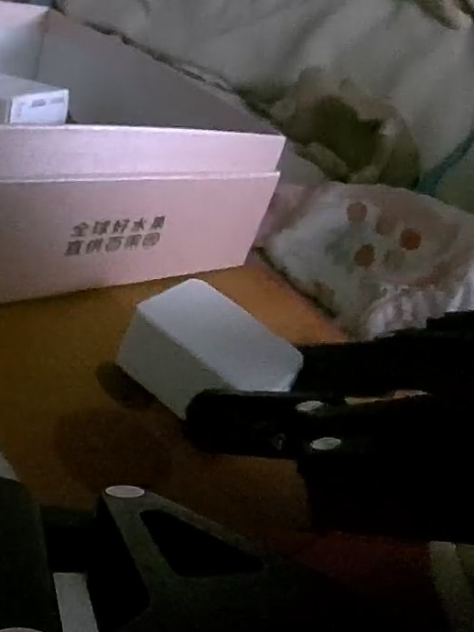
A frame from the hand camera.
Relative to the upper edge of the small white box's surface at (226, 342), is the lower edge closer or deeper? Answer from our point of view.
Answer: closer
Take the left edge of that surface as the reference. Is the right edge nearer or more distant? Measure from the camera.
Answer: more distant
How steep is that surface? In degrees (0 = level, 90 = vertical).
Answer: 6°
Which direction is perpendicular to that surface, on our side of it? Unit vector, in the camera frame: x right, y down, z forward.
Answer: x=0.35, y=-0.79, z=-0.50
